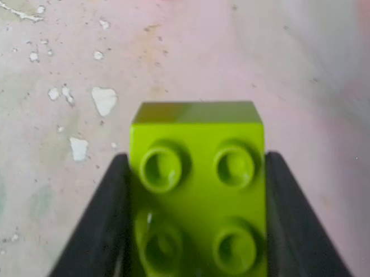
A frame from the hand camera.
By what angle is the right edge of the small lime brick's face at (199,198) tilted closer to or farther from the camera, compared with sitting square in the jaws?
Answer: 3 degrees farther
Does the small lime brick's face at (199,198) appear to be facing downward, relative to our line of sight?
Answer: yes
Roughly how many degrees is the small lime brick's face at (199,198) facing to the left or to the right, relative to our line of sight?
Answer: 5 degrees right
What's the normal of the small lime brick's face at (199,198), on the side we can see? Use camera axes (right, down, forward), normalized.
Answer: [0.04, 0.35, -0.94]
